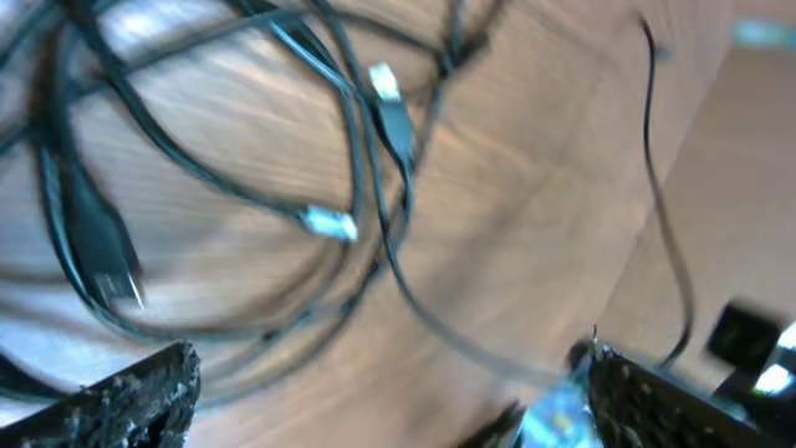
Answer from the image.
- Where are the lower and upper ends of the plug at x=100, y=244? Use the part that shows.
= x=126, y=313 and x=73, y=170
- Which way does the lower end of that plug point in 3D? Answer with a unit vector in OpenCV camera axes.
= (-0.06, 0.86, 0.50)
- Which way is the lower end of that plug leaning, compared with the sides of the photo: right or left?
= Right
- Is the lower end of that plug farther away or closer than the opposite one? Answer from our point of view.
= Farther away
